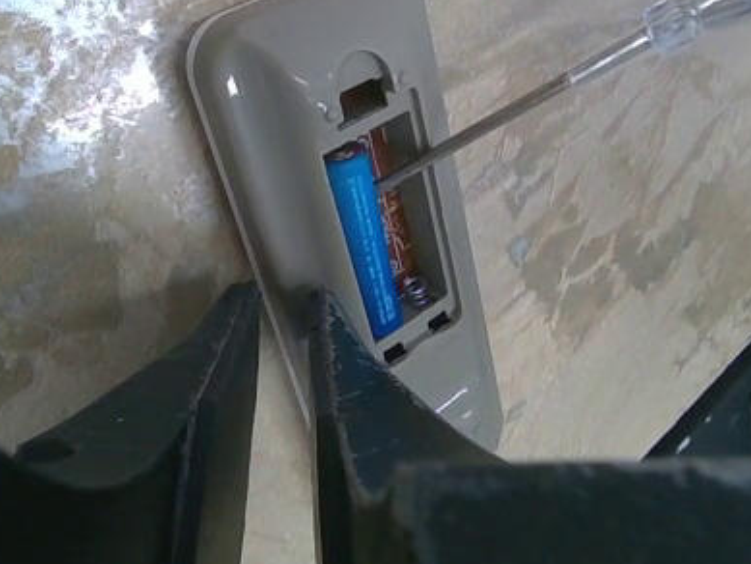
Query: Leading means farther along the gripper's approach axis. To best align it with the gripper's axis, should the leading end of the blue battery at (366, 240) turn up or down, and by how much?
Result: turn it down by 68 degrees
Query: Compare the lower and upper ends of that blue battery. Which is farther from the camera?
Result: the lower end
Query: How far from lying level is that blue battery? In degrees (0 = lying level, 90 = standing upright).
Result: 1 degree
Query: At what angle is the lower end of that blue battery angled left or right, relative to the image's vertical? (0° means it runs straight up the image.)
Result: right by 13 degrees
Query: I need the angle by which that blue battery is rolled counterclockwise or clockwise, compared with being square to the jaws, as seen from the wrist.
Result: counterclockwise by 14 degrees
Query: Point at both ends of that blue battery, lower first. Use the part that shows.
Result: (388, 337) and (344, 144)
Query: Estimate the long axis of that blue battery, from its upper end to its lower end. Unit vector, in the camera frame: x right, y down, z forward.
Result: x=0.18, y=0.81, z=0.56
